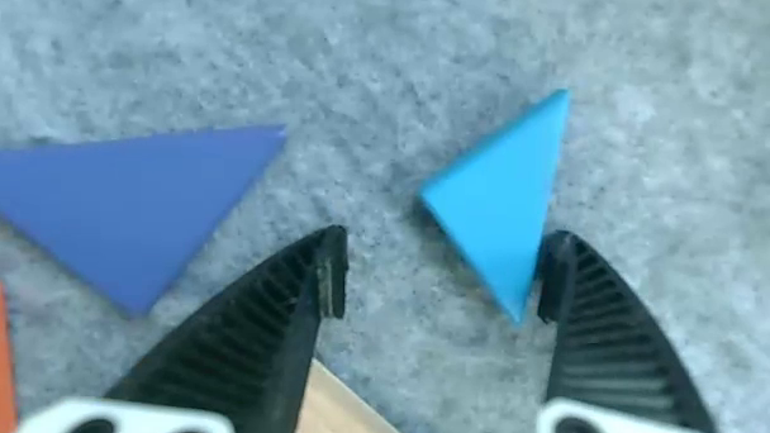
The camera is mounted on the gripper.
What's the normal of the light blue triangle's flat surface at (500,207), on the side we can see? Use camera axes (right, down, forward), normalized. x=0.04, y=0.27, z=-0.96
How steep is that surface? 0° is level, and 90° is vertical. 0 degrees.
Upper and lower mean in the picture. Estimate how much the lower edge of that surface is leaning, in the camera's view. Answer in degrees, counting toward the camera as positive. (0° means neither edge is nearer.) -15
